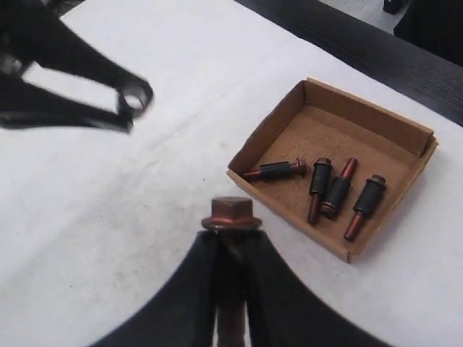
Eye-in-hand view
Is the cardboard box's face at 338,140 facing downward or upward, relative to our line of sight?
Up.
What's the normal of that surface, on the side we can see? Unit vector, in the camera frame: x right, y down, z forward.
(-0.26, -0.44, -0.86)
